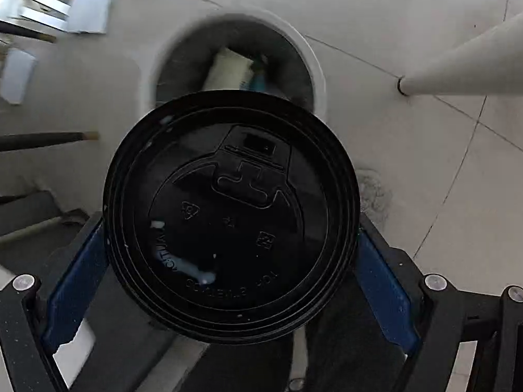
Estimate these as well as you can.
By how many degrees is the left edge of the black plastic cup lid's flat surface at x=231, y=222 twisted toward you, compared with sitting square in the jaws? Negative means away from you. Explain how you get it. Normal (right, down, forward): x=0.04, y=-0.01, z=-1.00
Line between the fingertips: x=0.99, y=-0.01, z=0.10
Result: -3
